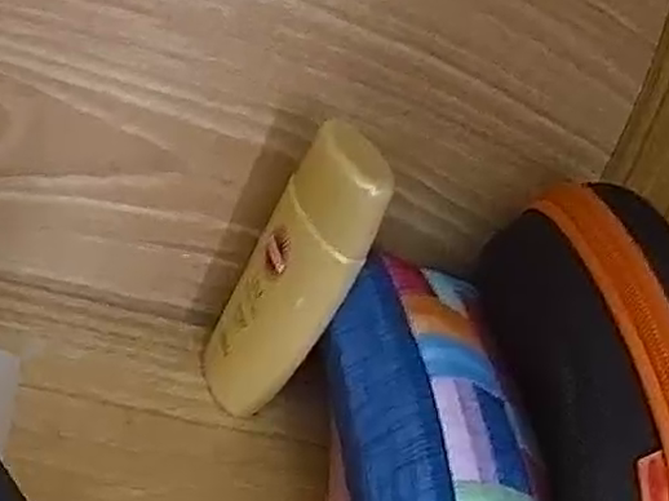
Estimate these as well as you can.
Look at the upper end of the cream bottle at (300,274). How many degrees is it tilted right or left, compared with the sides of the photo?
Right by 27°
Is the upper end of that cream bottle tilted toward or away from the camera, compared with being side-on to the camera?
Toward
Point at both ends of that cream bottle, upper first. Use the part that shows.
(364,134) and (224,409)
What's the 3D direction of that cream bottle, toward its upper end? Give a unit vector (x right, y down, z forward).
[0.45, -0.78, -0.44]
